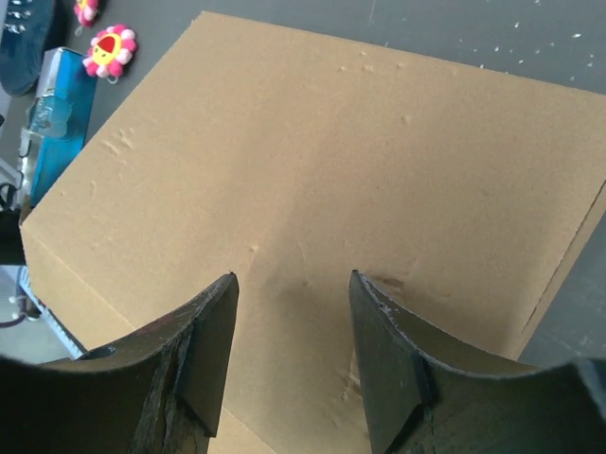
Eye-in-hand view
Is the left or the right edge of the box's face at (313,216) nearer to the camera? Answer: right
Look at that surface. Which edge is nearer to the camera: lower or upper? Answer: lower
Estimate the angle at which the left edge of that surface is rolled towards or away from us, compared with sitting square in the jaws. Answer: away by 18 degrees
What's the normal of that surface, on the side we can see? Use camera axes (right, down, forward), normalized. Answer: x=-0.29, y=-0.35, z=-0.89
